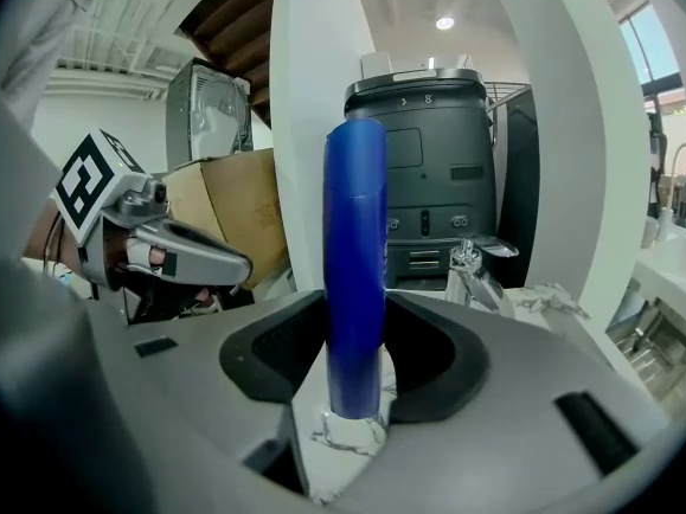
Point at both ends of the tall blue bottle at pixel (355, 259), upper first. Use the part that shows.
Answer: (355, 118) and (356, 418)
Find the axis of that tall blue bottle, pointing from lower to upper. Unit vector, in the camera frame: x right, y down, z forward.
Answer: [-0.02, -0.96, -0.28]
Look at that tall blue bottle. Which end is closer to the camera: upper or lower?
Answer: Upper.
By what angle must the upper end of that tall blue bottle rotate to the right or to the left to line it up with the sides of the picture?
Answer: 0°.
